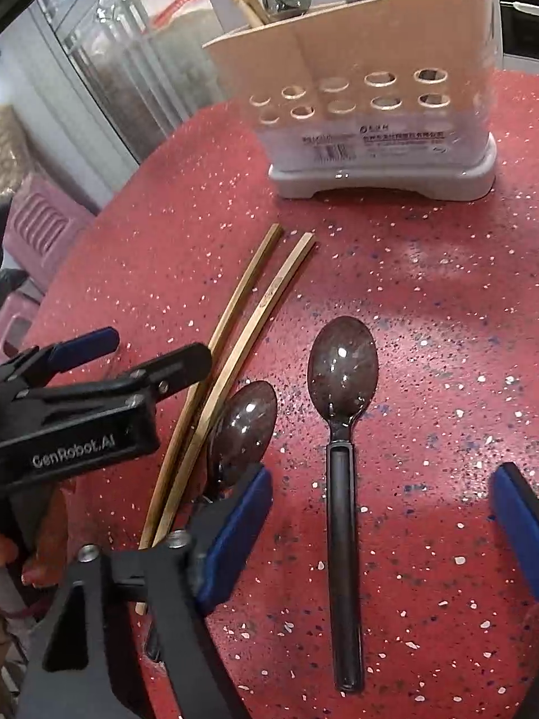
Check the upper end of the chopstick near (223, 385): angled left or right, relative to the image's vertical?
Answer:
Right
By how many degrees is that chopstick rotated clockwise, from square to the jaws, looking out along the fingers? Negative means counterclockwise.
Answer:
25
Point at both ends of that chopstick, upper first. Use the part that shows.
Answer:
(312, 233) and (158, 546)
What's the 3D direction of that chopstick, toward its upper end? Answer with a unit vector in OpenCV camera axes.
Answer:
(0.45, -0.87, 0.20)
